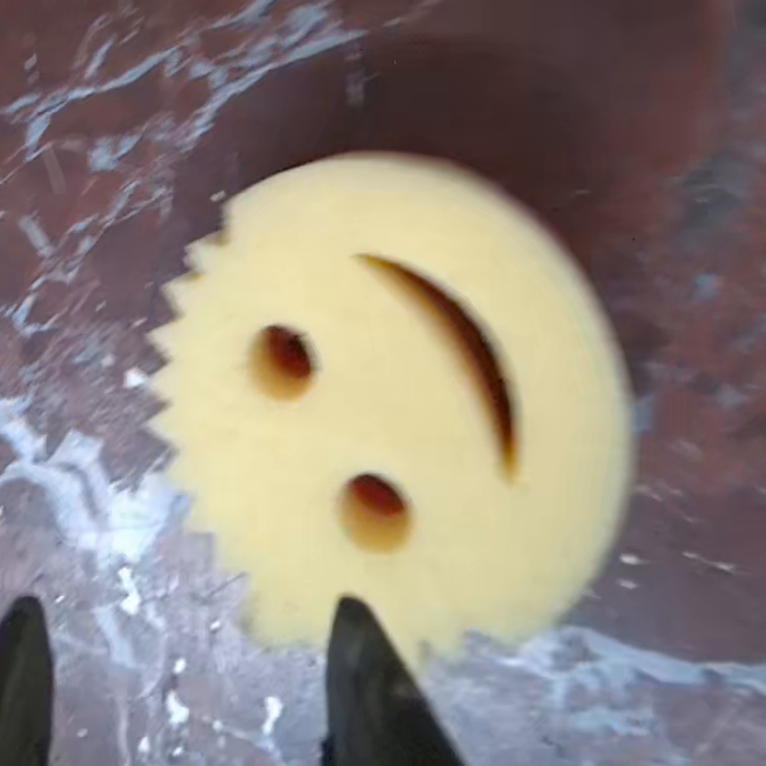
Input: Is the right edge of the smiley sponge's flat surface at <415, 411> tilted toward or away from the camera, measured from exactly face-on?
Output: Toward the camera.
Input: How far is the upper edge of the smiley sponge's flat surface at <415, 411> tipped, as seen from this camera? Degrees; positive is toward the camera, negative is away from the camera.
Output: 17
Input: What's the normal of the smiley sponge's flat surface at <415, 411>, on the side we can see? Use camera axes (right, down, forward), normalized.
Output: [-0.18, 0.26, -0.95]
